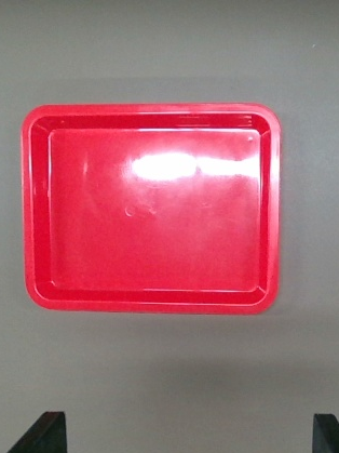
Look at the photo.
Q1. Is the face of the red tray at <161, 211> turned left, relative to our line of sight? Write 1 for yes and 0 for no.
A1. 1

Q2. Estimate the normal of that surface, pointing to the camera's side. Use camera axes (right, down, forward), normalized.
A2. x=-0.16, y=0.01, z=-0.99

